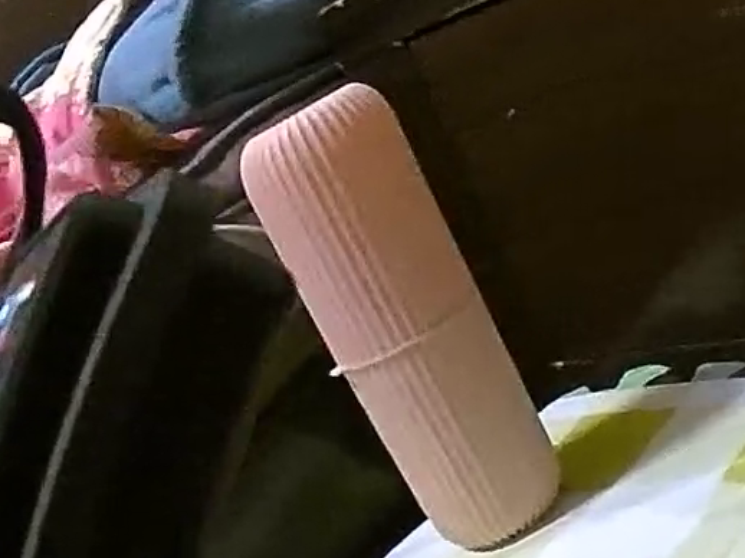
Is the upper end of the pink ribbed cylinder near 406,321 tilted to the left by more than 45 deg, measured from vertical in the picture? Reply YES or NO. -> NO
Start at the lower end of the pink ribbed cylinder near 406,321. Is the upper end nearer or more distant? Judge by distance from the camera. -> nearer
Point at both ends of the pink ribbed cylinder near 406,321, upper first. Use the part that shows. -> 303,106 and 519,536
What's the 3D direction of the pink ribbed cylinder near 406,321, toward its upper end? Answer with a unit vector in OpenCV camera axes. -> x=-0.47, y=-0.87, z=-0.16
